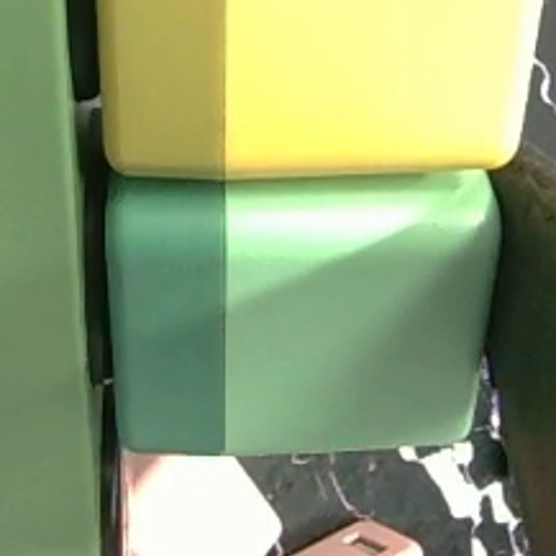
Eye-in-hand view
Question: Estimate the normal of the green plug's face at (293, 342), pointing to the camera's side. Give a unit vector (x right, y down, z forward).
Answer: [0.10, 0.62, -0.77]

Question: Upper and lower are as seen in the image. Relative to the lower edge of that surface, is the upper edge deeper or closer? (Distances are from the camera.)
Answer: Closer

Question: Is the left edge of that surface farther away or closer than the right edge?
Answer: Closer

